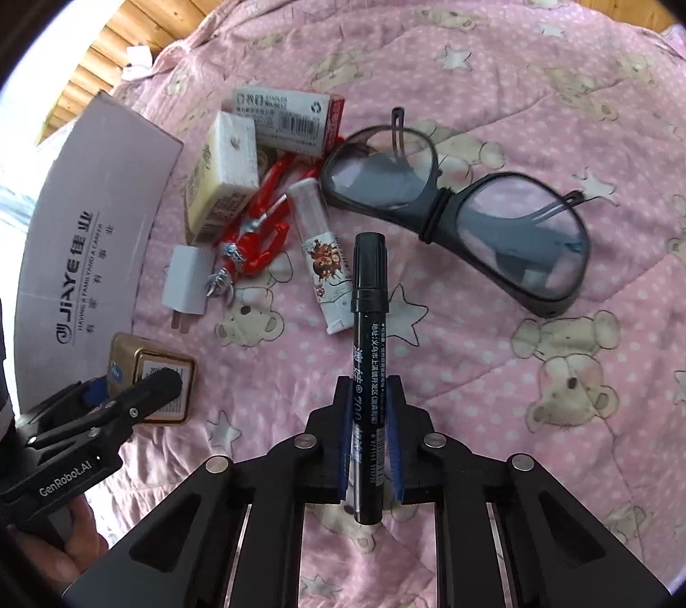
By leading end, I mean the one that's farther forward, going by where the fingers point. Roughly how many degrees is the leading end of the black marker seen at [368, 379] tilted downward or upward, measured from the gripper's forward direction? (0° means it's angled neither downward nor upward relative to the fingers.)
Upward by 70 degrees.
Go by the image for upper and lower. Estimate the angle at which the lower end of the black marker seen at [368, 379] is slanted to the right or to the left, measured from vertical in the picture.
To the left by 1 degree.
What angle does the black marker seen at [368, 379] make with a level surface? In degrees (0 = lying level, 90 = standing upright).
2 degrees.
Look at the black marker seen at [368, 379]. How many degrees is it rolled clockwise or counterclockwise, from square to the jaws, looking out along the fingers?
Clockwise by 1 degree.
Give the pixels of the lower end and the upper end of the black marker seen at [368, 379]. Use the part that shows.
[366, 524] and [370, 232]
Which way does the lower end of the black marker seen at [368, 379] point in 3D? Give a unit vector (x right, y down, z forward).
(-0.02, 0.99, -0.11)
